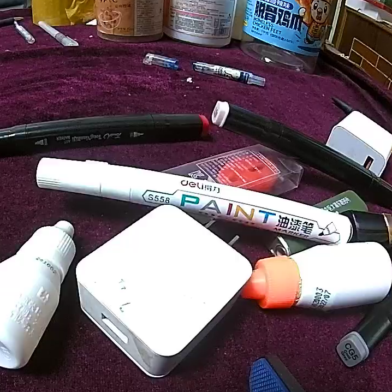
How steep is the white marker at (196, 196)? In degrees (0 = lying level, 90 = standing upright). 0°
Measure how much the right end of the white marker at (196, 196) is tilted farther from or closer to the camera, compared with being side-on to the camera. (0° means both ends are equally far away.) farther by 6°
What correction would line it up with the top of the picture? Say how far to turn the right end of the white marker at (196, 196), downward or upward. turn it up by 12°
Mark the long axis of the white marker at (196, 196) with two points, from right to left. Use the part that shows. (351, 236) and (36, 170)
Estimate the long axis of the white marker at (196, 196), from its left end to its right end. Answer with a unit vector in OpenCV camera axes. [0.98, 0.19, 0.07]
